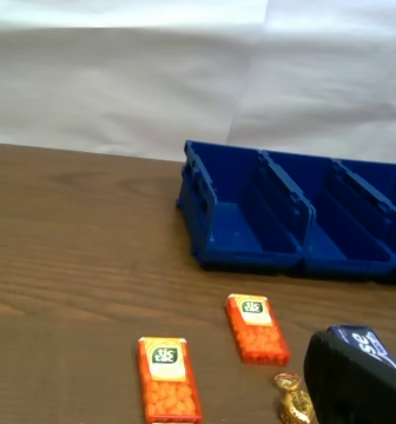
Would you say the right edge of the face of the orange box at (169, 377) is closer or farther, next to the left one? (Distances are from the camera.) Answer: Farther
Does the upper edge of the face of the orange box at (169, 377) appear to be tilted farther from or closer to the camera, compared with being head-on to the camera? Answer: Farther
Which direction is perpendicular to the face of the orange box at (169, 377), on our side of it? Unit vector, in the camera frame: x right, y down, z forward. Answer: [0.21, -0.80, -0.56]
